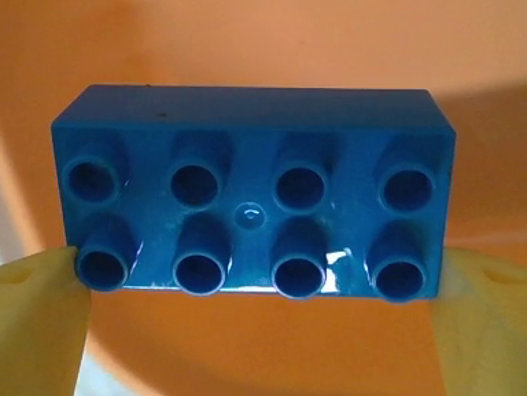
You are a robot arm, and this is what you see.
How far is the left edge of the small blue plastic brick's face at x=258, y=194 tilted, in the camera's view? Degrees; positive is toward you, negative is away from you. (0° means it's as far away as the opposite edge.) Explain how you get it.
Normal (right, down, forward): (-0.05, 0.47, -0.88)
Result: -4
